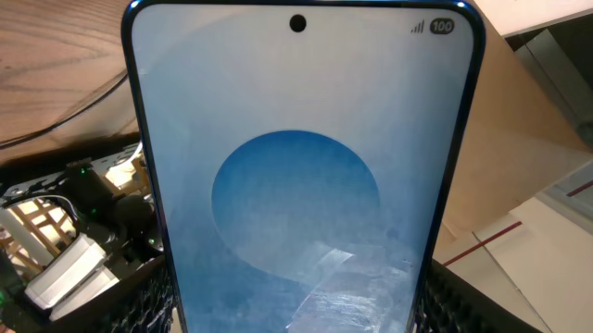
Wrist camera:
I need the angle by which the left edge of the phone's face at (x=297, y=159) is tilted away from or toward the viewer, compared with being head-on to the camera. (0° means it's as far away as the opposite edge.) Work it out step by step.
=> Normal (right, down, forward): [-0.05, 0.38, -0.93]
Result: 3 deg away
